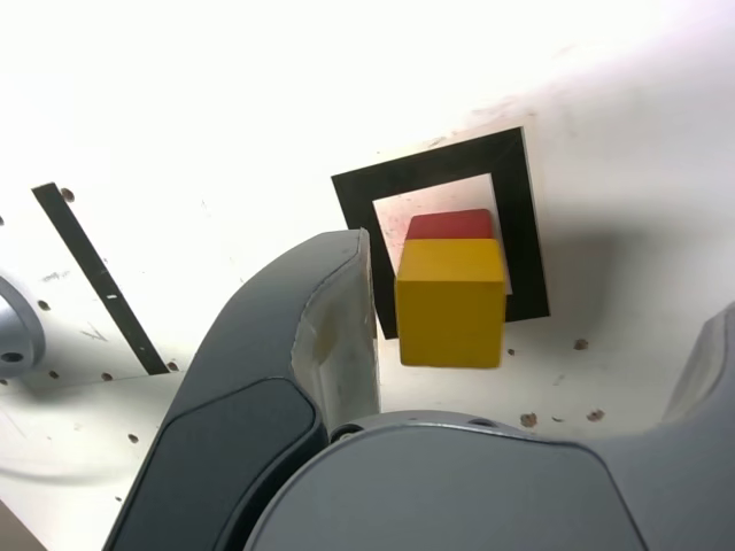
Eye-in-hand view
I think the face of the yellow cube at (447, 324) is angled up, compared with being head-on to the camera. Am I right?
nope
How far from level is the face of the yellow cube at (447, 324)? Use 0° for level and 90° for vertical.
2°
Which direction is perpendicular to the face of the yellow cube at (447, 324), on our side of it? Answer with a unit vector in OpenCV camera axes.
[-0.20, 0.43, -0.88]
